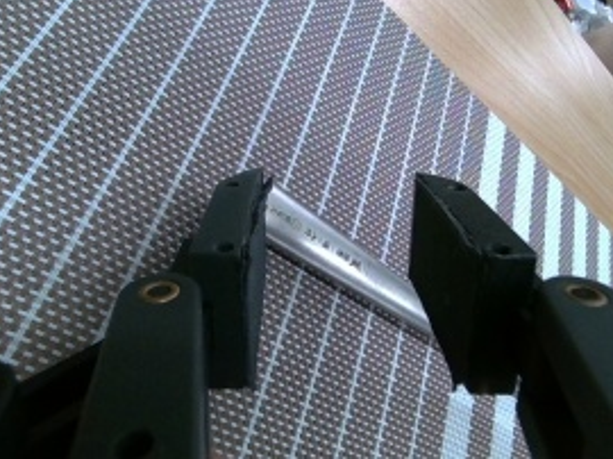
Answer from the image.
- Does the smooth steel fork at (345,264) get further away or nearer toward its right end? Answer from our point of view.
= Further away.
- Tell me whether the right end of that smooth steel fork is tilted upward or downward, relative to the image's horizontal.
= Down.
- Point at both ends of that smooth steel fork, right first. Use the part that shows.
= (439,326) and (258,205)
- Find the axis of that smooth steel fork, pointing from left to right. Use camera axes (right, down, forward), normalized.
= x=0.75, y=0.51, z=0.43
